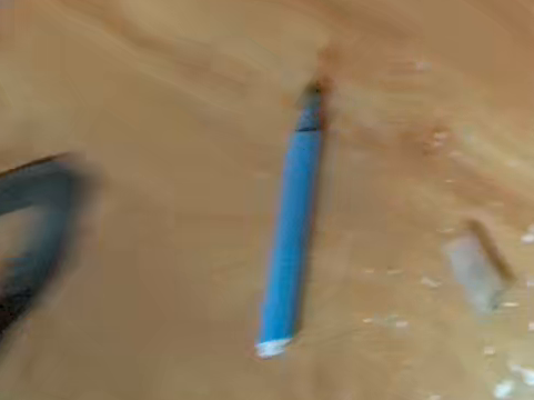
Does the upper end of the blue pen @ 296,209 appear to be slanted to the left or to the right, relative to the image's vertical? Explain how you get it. Ends: upper 315,81; lower 273,356
Result: to the right
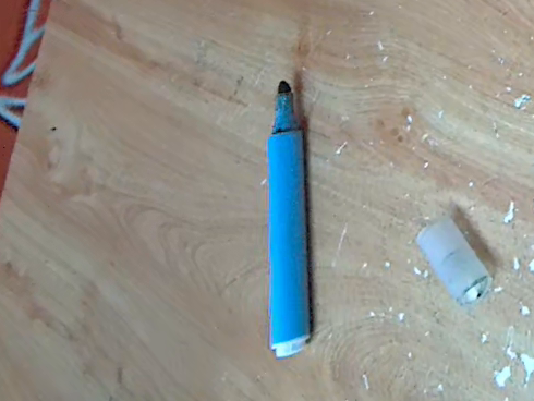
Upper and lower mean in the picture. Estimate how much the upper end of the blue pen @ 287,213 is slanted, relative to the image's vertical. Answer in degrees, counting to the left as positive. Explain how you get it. Ends: upper 284,82; lower 290,355
Result: 1
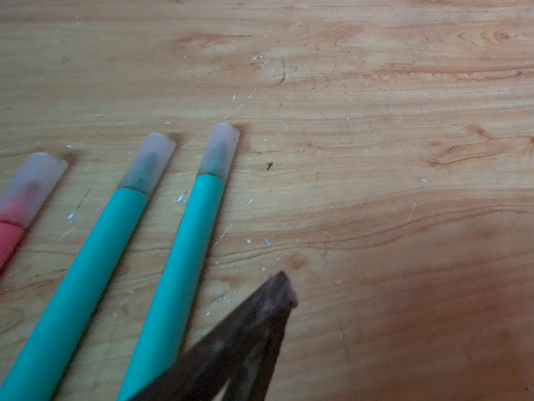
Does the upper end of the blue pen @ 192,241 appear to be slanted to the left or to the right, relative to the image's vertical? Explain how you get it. Ends: upper 229,124; lower 142,397
Result: to the right
